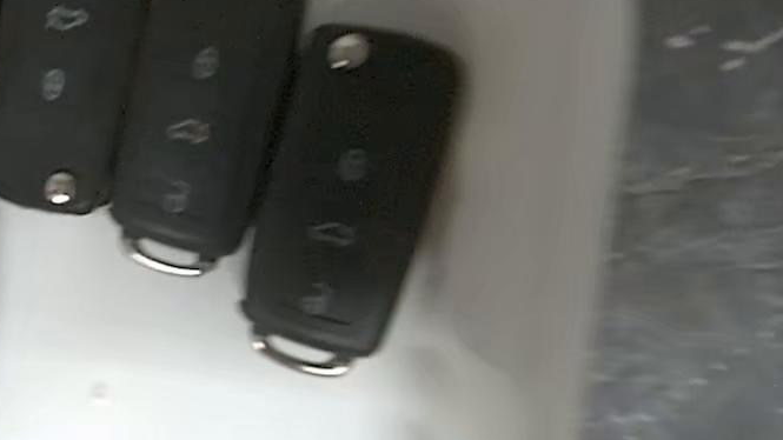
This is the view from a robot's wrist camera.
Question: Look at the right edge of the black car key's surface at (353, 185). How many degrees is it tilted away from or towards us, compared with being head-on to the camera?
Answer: away by 2 degrees

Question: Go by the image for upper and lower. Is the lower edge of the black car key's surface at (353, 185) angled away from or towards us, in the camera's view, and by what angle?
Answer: away by 2 degrees

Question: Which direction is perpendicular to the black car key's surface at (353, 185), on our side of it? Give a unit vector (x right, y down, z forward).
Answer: x=0.08, y=0.08, z=-0.99

